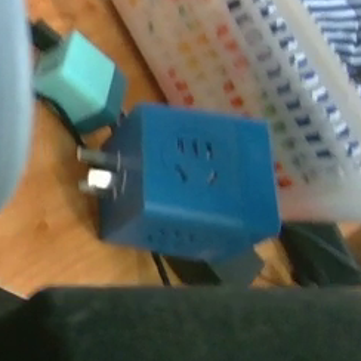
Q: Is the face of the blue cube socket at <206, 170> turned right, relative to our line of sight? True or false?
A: True
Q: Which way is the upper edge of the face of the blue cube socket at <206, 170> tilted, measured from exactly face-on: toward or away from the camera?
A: Away
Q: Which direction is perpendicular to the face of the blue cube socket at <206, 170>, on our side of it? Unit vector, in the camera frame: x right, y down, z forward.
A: x=0.40, y=-0.35, z=-0.84
